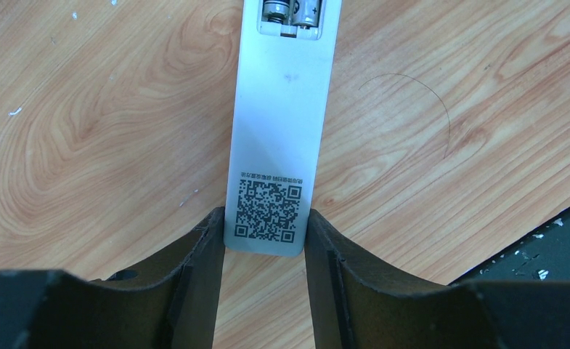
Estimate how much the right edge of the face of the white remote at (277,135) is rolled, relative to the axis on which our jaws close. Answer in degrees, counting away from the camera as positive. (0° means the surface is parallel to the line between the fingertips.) -2
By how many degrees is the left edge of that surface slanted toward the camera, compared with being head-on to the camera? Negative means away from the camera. 0
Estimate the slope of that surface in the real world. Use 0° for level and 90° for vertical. 2°
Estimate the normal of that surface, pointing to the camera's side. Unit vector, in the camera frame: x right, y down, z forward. (0.03, 0.25, -0.97)
